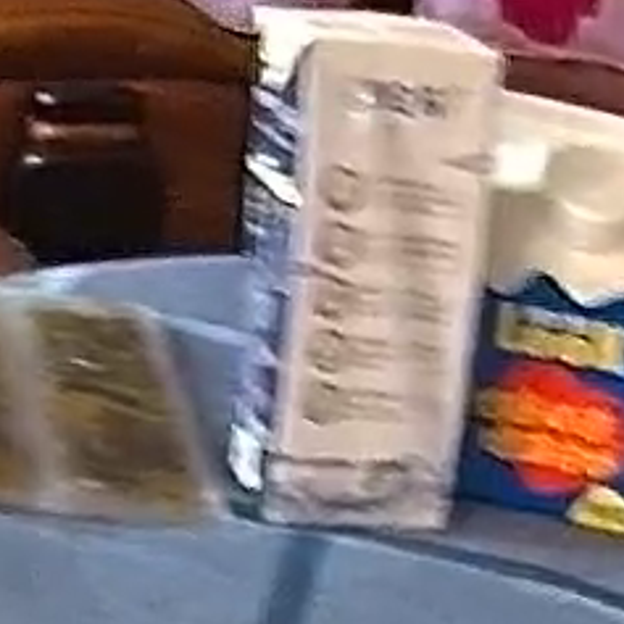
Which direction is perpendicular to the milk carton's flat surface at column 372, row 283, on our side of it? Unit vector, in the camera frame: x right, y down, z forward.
(0.30, 0.34, -0.89)

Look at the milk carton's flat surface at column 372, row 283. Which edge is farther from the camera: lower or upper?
lower

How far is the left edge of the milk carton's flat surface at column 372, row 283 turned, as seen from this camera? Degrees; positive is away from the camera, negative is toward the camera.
-20

